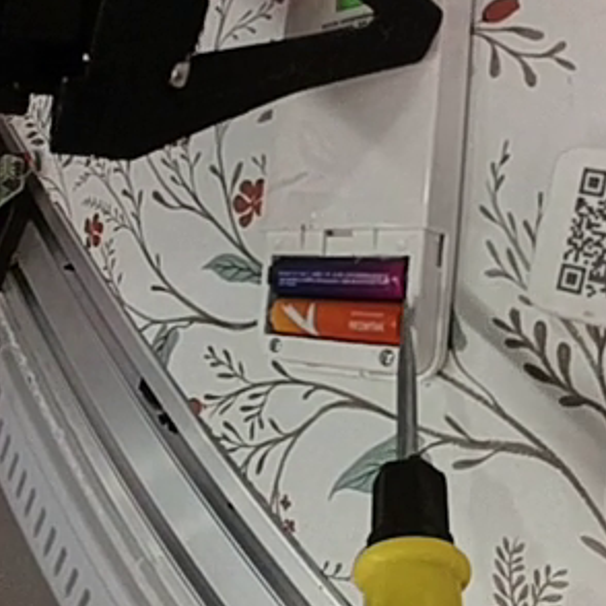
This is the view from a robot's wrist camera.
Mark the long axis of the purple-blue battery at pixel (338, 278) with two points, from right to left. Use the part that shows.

(407, 281) and (268, 274)

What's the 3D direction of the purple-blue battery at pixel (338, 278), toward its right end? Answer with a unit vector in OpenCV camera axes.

[0.78, 0.06, -0.62]

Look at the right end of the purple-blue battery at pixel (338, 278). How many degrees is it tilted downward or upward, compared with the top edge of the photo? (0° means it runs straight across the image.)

downward by 3°

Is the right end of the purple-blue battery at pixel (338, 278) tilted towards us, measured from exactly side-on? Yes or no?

yes

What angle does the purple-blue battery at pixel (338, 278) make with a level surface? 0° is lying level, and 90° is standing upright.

3°

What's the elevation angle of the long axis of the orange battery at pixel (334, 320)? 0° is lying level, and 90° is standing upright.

4°

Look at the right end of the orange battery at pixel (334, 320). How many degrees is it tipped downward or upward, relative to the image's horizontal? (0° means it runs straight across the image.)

downward by 6°

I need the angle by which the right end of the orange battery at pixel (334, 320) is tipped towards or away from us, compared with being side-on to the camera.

towards us by 34°

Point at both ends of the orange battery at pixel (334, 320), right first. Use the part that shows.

(399, 327) and (268, 314)

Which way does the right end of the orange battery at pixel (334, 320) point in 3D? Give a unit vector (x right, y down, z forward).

[0.80, 0.07, -0.60]

